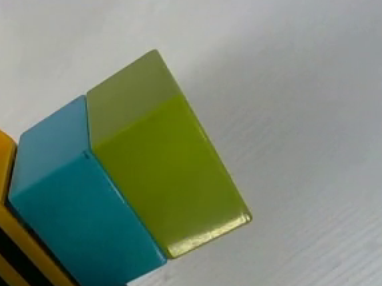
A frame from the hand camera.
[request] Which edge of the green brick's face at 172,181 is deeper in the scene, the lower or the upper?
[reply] Lower
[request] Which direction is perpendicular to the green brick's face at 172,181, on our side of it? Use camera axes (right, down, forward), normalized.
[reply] (0.21, 0.37, -0.90)
